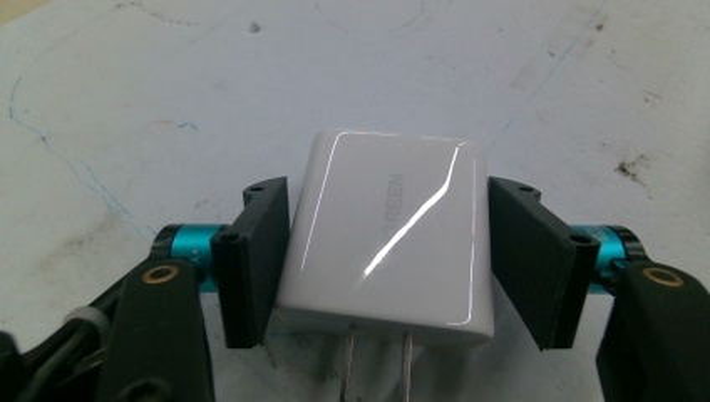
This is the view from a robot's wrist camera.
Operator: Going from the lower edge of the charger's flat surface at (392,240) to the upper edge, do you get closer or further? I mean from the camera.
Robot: Further.
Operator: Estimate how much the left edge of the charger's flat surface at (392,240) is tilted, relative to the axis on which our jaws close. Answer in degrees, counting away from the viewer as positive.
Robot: 2
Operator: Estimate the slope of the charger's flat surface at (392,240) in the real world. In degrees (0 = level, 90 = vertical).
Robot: 3 degrees.
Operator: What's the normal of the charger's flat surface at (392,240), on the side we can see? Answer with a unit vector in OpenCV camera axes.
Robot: [-0.04, -0.43, -0.90]
